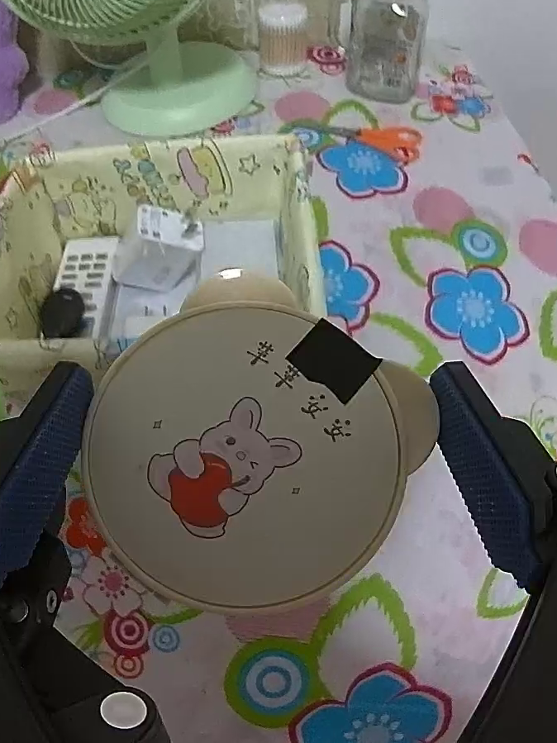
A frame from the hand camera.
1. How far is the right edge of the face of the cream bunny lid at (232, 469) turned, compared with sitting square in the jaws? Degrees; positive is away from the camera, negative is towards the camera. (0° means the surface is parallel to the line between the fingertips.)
-3
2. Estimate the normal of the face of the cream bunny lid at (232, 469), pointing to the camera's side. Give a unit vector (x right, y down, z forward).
x=-0.03, y=-0.16, z=-0.99
